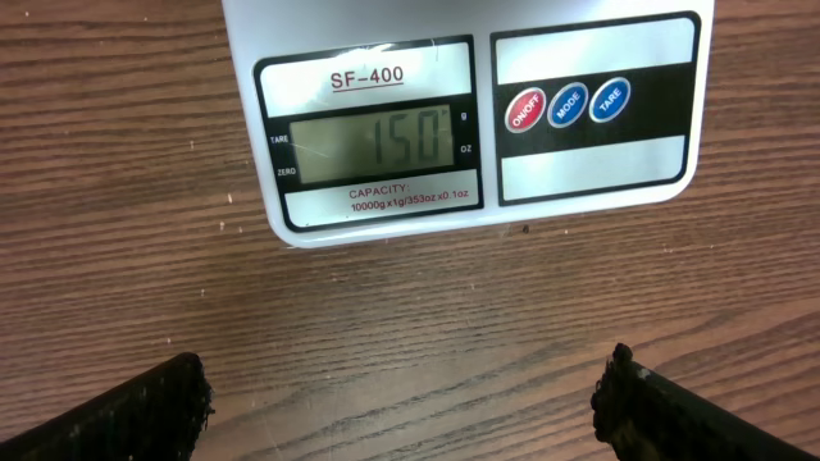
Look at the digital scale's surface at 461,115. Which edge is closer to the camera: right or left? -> the left edge
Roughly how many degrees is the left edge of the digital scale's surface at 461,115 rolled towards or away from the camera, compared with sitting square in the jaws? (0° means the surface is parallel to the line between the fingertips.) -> 4 deg towards the camera
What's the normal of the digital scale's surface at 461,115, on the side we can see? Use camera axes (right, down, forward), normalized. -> (0.07, 0.30, -0.95)
